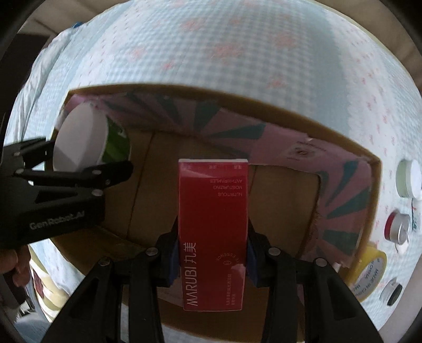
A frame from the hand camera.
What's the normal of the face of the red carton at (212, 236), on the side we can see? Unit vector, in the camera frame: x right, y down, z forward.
[-0.02, -0.17, -0.98]

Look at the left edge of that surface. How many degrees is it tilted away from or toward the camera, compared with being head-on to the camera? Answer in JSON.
{"direction": "away", "degrees": 1}

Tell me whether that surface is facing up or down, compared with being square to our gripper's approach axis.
Up.

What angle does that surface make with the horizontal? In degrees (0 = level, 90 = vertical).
8°.

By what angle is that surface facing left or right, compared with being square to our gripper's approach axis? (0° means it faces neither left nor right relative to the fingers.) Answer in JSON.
{"direction": "left", "degrees": 1}

